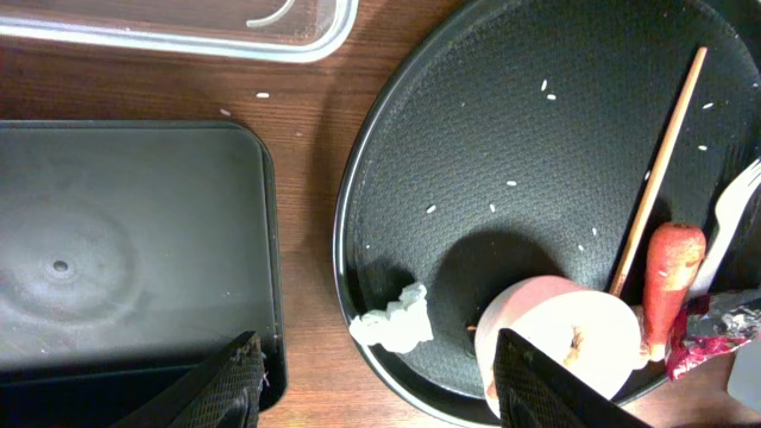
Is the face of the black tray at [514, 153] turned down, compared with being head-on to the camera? yes
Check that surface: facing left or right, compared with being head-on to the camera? right
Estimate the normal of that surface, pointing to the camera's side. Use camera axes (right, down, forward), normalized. [0.17, 0.34, -0.93]
